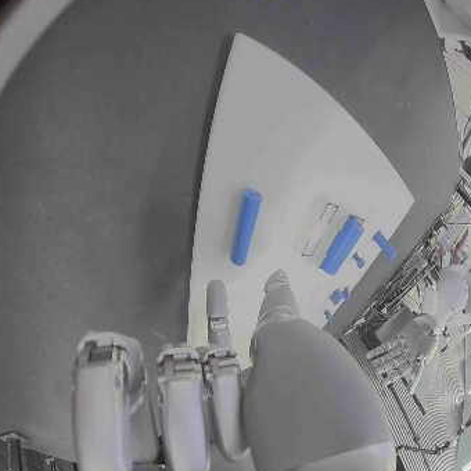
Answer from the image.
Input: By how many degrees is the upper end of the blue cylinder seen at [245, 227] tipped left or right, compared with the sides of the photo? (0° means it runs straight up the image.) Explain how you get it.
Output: Ends: upper [253, 189]; lower [236, 265]
Result: 13 degrees right
